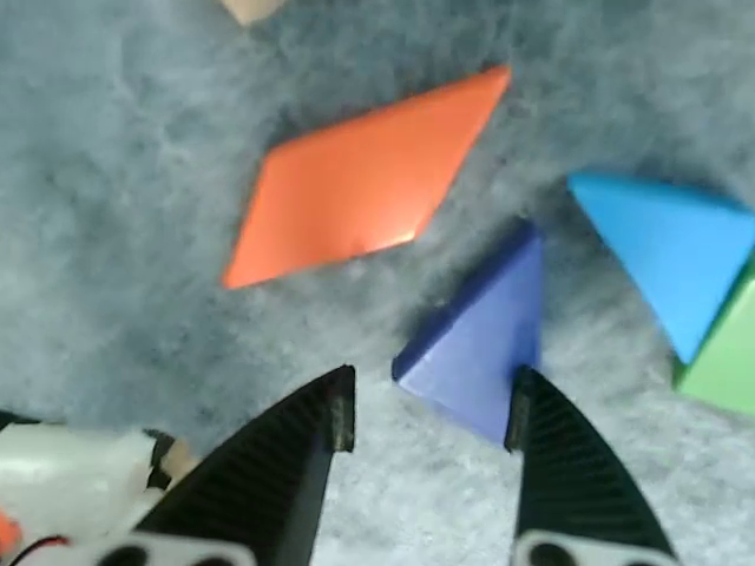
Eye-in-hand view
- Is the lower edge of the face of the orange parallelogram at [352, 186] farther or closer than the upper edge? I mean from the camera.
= farther
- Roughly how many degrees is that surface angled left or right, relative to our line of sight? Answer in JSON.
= {"direction": "left", "degrees": 13}
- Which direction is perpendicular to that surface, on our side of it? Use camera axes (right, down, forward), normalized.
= [-0.16, 0.51, -0.85]
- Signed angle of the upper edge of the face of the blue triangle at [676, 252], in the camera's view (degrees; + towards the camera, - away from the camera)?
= 28
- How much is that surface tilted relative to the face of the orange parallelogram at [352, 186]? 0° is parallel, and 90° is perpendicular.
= 3°
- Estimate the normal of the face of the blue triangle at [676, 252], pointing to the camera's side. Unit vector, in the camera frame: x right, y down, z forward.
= [-0.20, 0.49, -0.85]
